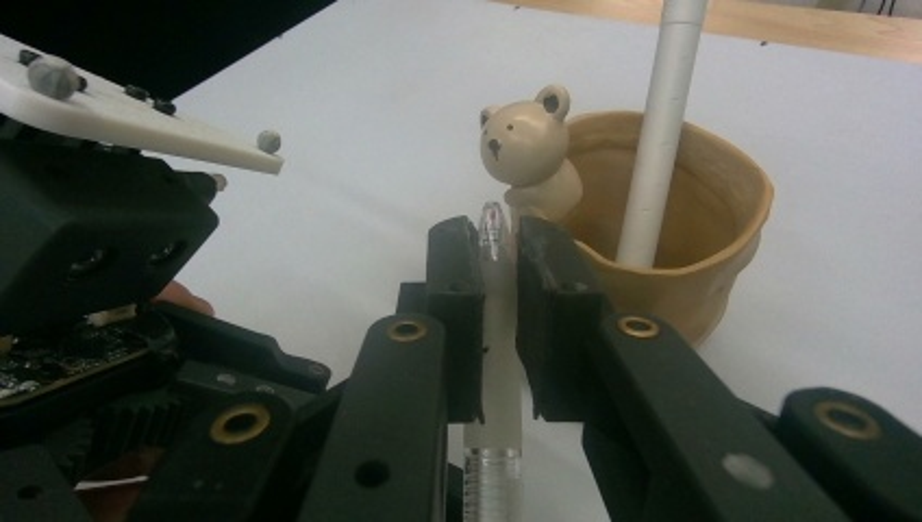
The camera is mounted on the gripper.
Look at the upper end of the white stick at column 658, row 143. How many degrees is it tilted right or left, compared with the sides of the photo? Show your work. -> Ends: upper column 687, row 0; lower column 633, row 266
Result: right by 12°
